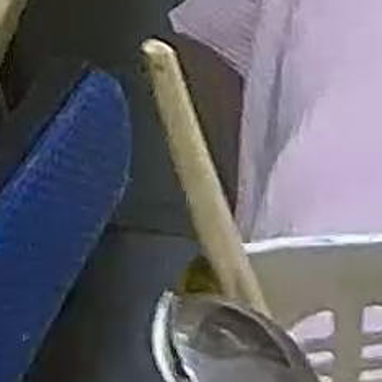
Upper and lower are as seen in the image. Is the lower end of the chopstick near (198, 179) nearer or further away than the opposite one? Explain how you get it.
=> Ends: lower (247, 319); upper (155, 37)
Axis, upper to lower (right, down, forward): x=0.22, y=0.71, z=0.67
Result: Further away
